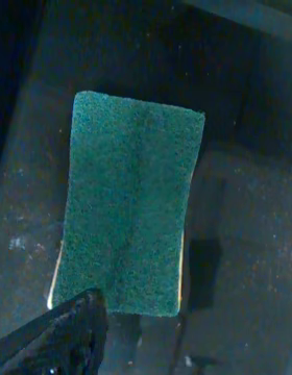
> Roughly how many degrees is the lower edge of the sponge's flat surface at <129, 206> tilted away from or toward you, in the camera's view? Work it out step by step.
Normal (right, down, forward): (-0.01, -0.07, -1.00)
Result: 1 degree toward me
